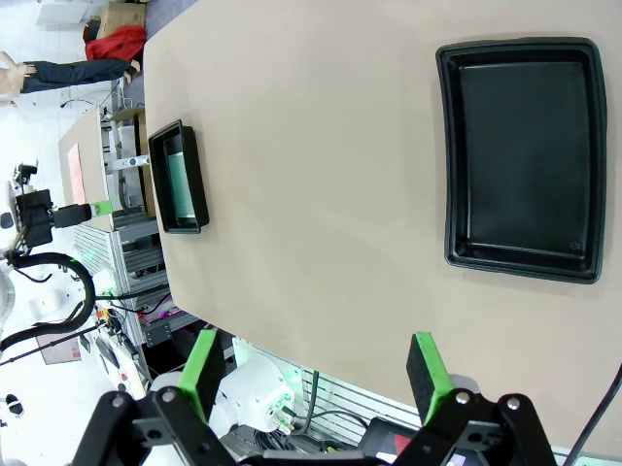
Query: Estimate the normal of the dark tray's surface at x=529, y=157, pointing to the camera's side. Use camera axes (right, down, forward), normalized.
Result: [-0.64, 0.22, -0.74]
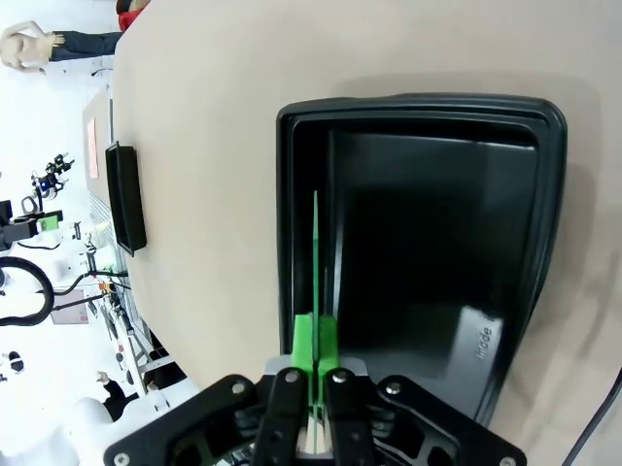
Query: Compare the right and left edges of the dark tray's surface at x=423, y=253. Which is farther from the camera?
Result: left
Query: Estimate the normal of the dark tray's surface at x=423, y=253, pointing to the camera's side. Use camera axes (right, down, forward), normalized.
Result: [-0.73, 0.18, -0.66]
